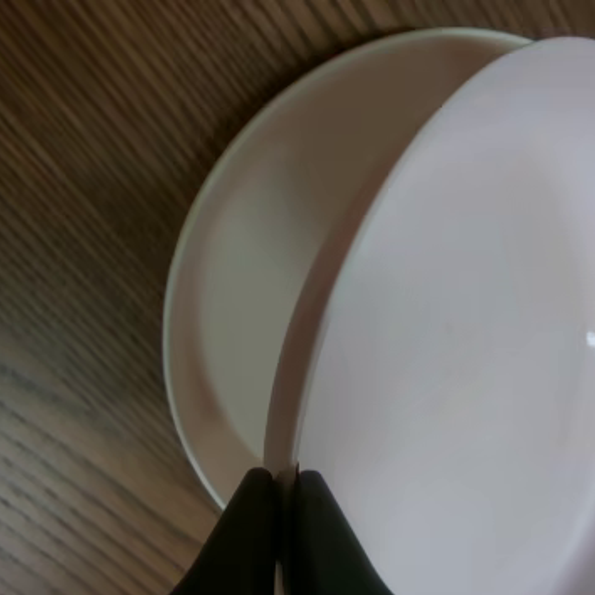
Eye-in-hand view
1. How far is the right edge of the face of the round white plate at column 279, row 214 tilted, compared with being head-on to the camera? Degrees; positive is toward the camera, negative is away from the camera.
-5
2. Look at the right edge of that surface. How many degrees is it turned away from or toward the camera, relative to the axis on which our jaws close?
6° away from the camera
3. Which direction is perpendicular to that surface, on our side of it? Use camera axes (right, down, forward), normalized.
x=0.12, y=0.20, z=-0.97
